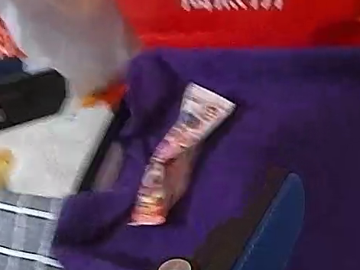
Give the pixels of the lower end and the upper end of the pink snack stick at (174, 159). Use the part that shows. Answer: (140, 230) and (213, 89)
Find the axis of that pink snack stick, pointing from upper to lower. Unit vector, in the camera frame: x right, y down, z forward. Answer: (-0.48, 0.80, -0.36)
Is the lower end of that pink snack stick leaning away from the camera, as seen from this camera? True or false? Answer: false
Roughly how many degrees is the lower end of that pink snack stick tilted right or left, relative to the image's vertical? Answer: left by 27°
